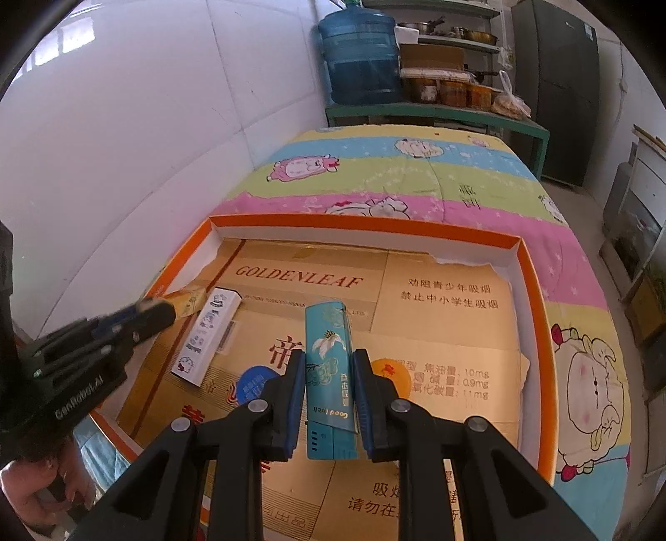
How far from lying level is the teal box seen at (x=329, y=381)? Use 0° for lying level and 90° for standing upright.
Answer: 7°
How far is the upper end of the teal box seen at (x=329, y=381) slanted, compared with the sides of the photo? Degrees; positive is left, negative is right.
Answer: 2
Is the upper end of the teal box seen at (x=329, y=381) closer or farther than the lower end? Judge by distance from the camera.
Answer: Farther
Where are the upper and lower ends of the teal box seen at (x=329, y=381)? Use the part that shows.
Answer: (x=326, y=301) and (x=333, y=459)
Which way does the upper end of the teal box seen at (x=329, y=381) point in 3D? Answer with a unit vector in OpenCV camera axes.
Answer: x=-0.04, y=-0.77, z=0.63
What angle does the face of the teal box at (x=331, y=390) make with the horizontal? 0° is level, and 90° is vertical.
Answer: 7°
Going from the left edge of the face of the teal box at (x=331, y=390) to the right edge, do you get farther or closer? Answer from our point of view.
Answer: Closer
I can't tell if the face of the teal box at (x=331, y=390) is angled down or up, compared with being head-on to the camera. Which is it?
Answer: Up
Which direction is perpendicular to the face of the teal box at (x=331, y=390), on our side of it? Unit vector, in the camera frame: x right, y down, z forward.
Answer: x=-0.20, y=-0.62, z=-0.76
